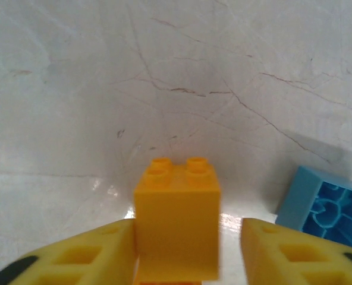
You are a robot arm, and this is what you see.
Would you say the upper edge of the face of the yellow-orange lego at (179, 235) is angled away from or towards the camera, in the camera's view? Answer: towards
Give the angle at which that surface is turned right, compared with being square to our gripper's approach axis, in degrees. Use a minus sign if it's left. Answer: 1
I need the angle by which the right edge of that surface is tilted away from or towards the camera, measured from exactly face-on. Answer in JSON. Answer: {"direction": "towards", "degrees": 1}
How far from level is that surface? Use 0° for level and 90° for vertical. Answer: 2°
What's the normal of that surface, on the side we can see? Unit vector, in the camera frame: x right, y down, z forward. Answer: x=-0.04, y=0.18, z=-0.98
